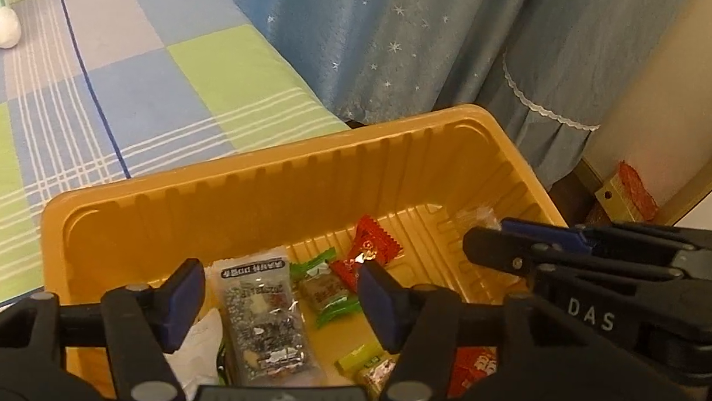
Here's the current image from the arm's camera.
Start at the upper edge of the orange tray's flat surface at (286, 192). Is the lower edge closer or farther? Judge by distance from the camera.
farther
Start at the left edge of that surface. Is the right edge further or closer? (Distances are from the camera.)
further
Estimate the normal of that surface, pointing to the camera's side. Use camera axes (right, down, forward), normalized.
x=0.47, y=0.63, z=-0.62
